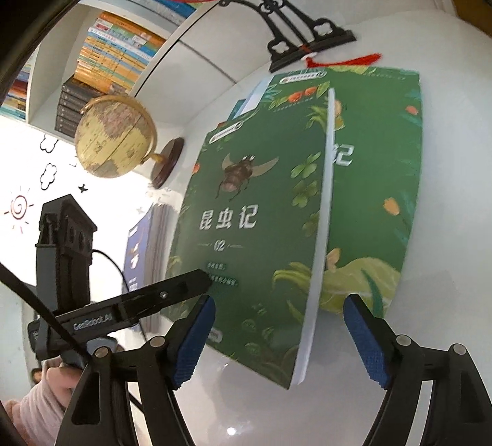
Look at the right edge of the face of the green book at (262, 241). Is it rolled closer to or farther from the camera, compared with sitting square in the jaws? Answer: closer to the camera
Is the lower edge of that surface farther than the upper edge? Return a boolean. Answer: false
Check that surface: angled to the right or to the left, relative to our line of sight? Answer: to the left
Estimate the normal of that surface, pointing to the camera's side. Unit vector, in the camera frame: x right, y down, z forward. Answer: [-0.65, -0.32, -0.69]
